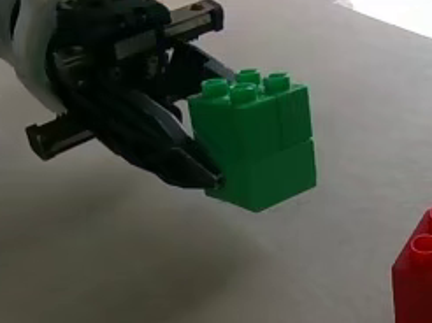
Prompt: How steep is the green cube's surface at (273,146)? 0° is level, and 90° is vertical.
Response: 86 degrees

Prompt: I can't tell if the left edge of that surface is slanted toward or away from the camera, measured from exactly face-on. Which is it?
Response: toward the camera

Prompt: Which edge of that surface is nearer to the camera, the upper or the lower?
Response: the upper edge

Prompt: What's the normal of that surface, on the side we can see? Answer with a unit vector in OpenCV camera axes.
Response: (0.43, 0.30, -0.85)

